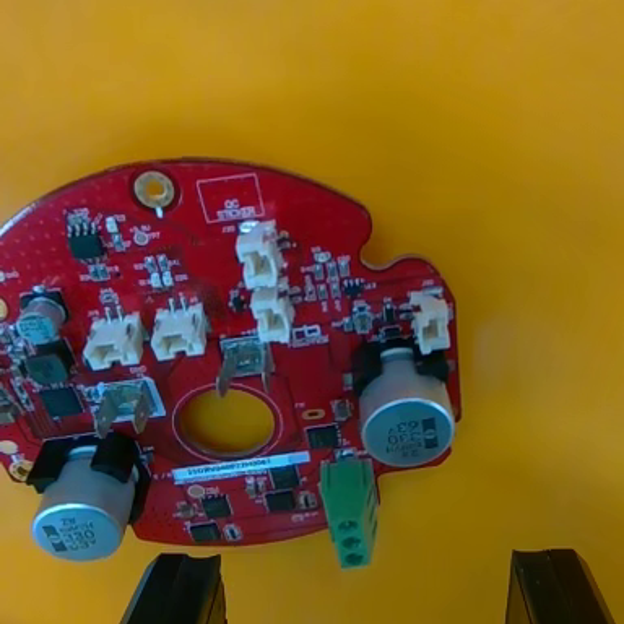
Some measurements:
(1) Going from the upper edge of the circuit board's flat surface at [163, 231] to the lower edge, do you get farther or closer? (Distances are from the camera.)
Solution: farther
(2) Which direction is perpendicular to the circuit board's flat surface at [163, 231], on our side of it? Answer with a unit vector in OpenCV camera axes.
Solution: [0.01, 0.55, -0.83]
